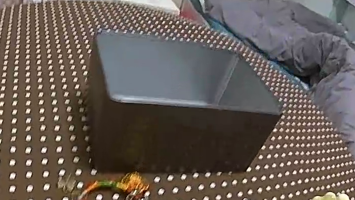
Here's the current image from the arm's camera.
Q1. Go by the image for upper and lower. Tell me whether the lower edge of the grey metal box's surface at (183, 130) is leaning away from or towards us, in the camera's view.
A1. away

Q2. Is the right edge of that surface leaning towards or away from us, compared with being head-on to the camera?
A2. away

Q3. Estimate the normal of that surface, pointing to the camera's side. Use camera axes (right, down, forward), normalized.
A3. x=0.30, y=0.61, z=-0.73

